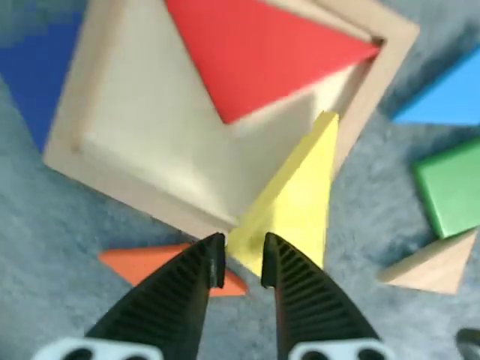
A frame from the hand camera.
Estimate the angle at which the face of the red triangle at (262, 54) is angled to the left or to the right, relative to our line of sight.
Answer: Left by 2°
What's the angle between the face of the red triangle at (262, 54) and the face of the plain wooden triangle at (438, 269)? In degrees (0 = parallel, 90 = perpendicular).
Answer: 2°
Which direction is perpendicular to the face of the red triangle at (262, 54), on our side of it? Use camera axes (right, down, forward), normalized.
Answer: (-0.10, 0.26, -0.96)
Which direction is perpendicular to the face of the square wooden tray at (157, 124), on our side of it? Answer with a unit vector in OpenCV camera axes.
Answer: (-0.08, 0.27, -0.96)
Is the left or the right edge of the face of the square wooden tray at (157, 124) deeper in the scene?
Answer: Left
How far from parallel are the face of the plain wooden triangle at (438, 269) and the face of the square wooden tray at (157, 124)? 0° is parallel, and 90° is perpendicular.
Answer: 2°
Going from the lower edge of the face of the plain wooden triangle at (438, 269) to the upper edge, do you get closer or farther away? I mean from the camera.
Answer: Closer
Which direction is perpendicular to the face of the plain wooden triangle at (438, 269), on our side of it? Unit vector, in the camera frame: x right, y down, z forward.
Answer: (-0.11, 0.29, -0.95)
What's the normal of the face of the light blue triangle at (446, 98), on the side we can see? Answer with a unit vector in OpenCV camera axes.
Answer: (-0.11, 0.30, -0.95)
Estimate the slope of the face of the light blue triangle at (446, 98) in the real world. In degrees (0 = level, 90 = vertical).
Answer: 2°
